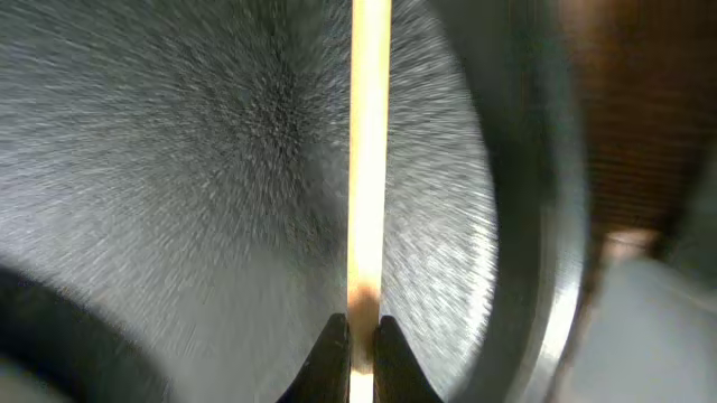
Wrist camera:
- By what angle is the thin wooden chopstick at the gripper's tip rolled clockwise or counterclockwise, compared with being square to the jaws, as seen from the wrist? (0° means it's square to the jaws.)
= 0°
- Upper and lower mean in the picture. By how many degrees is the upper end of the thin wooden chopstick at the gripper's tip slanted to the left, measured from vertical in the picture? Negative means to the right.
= -1
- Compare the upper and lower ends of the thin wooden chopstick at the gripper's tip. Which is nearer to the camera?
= the upper end
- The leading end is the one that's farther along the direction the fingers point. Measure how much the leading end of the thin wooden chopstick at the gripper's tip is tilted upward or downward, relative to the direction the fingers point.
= 74° upward
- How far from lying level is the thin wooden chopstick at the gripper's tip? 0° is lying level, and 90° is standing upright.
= 17°
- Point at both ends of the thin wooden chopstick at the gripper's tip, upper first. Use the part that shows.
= (369,0) and (362,402)
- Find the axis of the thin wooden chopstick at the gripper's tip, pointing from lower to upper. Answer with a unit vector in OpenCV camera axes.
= x=0.01, y=-0.99, z=-0.16
